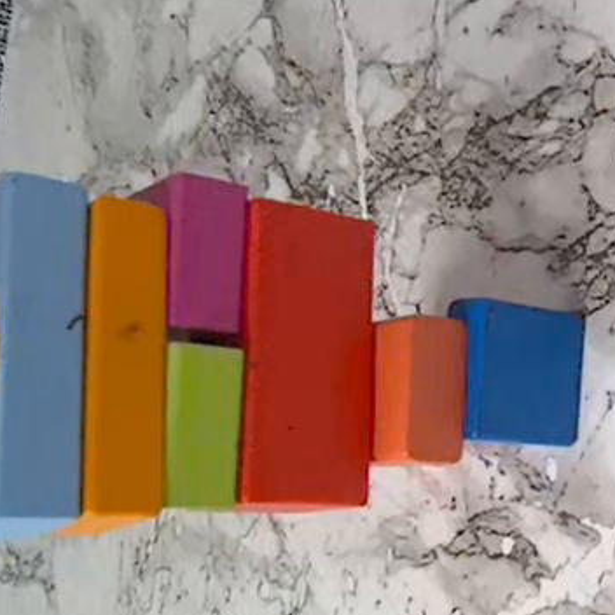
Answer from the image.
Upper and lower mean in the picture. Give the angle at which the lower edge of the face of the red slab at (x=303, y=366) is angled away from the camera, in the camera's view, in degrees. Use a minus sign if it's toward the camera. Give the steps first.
Normal (right, down, forward): [0.48, -0.16, -0.87]
Result: -8
